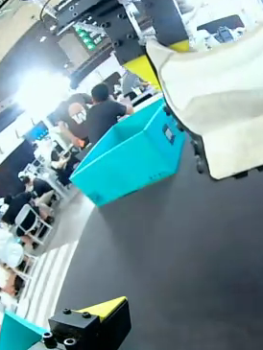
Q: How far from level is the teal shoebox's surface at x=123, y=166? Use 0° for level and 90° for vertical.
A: 89 degrees
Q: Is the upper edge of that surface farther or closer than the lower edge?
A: closer
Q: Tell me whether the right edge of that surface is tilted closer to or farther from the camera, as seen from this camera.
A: closer to the camera
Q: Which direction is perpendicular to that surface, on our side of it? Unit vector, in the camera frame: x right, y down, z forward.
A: (-0.26, 0.61, -0.75)
